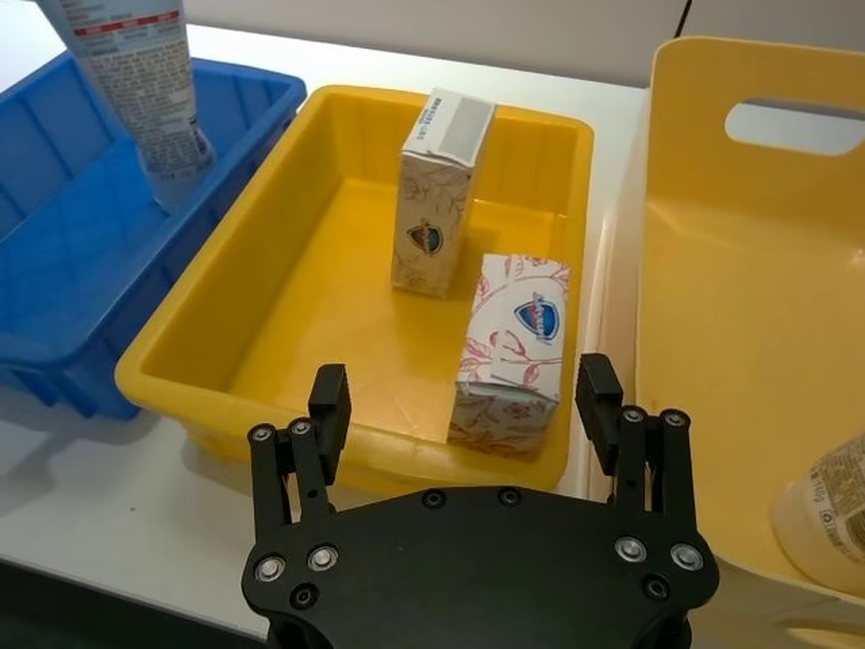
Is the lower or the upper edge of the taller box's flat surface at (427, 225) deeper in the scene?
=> lower
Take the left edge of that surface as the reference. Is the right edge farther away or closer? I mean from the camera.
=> closer
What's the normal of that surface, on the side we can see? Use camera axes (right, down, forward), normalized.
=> [-0.27, 0.75, -0.60]
